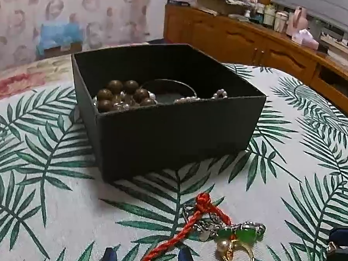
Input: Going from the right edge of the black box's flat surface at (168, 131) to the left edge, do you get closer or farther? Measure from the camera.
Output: Closer.
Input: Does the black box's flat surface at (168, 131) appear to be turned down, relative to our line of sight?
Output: Yes.
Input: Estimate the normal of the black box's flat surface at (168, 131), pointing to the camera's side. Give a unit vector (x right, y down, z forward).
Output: (0.43, 0.58, -0.69)
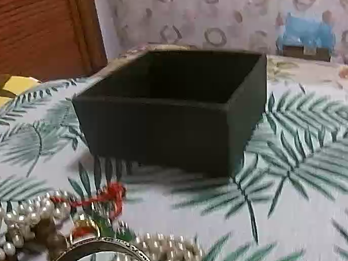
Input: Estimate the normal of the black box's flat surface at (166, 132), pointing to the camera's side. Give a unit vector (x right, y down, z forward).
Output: (-0.42, 0.51, -0.75)
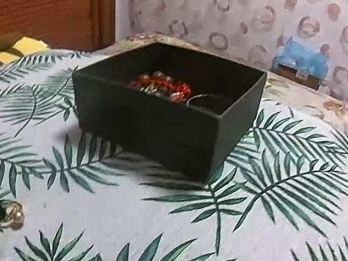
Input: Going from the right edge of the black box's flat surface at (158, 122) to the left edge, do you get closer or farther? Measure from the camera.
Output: Farther.
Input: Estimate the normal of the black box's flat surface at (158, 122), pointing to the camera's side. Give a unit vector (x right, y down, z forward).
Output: (-0.50, 0.43, -0.75)
